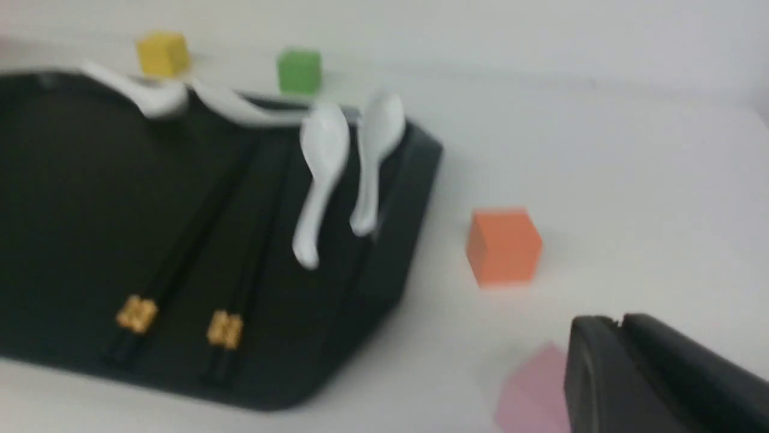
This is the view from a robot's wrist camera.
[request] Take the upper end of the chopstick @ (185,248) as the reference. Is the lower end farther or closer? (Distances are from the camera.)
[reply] closer
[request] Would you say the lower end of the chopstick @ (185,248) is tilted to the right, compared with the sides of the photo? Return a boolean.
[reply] false
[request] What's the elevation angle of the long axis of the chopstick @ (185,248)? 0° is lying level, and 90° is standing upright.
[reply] 1°
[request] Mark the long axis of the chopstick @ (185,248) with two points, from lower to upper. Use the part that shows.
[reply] (110,363) and (254,145)
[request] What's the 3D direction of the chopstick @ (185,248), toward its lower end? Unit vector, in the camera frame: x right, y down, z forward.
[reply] (-0.14, 0.59, -0.79)
